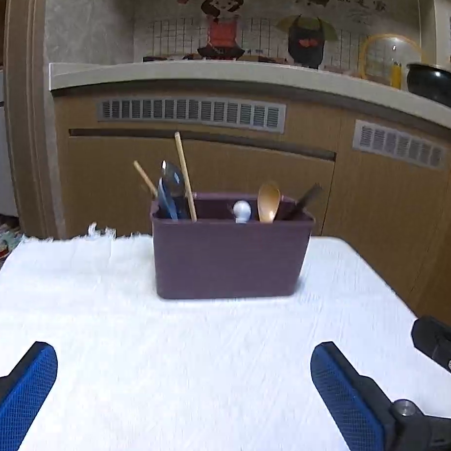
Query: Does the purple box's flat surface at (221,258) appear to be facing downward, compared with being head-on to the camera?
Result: yes
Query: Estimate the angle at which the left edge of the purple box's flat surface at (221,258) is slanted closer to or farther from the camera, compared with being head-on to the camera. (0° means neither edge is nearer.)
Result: closer by 11 degrees
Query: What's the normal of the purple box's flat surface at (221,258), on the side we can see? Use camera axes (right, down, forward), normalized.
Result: (0.17, 0.44, -0.88)
